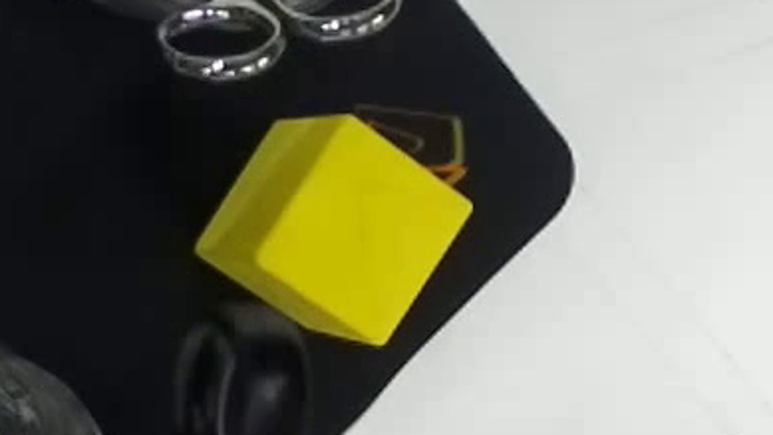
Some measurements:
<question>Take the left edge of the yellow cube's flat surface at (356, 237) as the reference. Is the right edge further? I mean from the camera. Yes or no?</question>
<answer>Yes</answer>
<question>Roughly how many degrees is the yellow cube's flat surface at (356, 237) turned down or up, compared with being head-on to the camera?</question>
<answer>Down by 6°</answer>
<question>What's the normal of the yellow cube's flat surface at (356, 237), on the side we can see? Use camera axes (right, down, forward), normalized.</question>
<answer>x=0.47, y=0.07, z=-0.88</answer>
